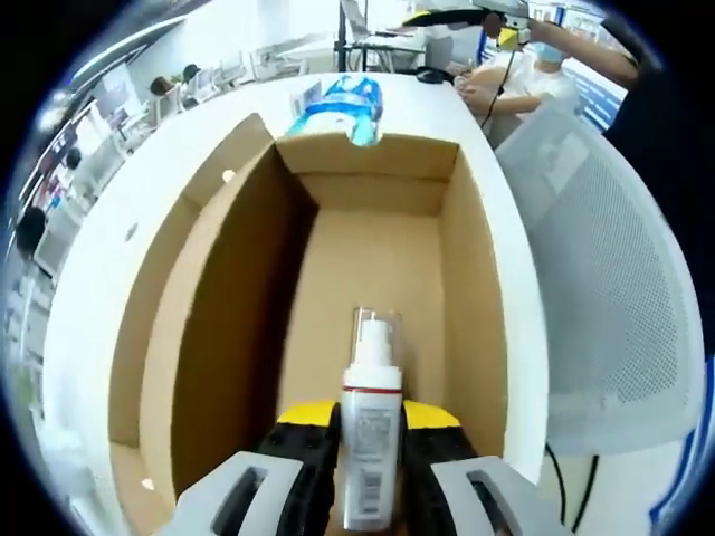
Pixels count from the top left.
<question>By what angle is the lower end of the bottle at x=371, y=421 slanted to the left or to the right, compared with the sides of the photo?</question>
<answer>to the left by 1 degree</answer>
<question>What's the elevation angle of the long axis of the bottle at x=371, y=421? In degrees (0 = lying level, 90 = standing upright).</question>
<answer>1 degree</answer>
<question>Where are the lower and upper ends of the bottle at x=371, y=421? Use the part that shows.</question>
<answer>x=369, y=530 and x=373, y=308</answer>
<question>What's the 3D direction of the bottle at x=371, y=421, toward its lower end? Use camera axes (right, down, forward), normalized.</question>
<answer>(-0.04, 0.86, -0.50)</answer>
